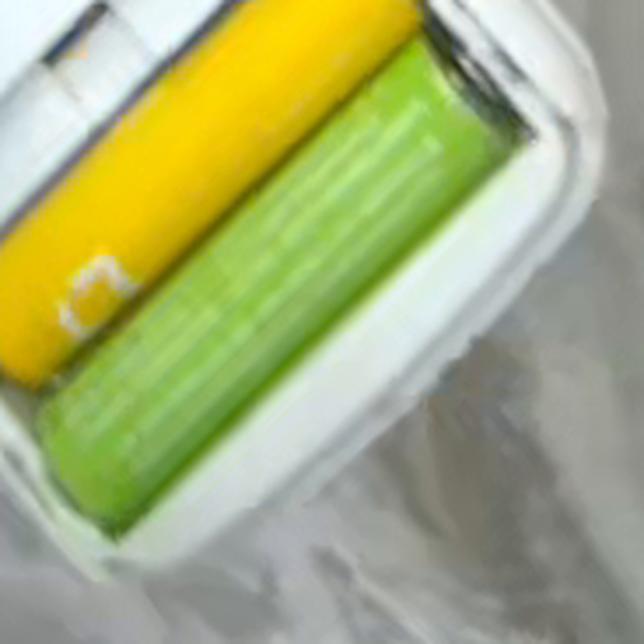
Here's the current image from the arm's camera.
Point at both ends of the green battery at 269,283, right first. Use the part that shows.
470,84 and 58,490
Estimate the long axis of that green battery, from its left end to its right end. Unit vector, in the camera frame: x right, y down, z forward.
(0.72, -0.62, -0.31)
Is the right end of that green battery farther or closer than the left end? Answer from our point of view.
closer
